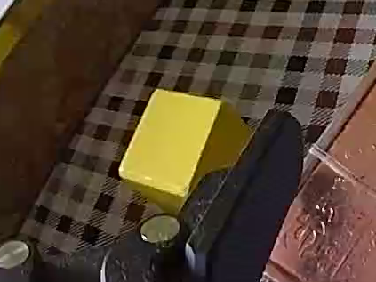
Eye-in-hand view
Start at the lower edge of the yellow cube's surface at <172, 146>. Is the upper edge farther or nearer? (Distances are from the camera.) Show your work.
Normal (right, down, forward): [-0.51, -0.42, -0.75]
Result: Farther.
